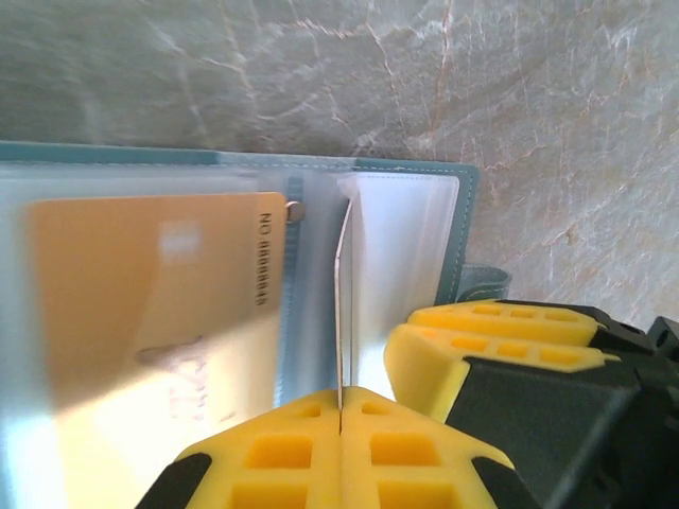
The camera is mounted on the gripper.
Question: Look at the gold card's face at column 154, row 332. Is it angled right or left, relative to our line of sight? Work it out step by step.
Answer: Normal (right, down, forward): (0.59, 0.30, -0.75)
Result: right

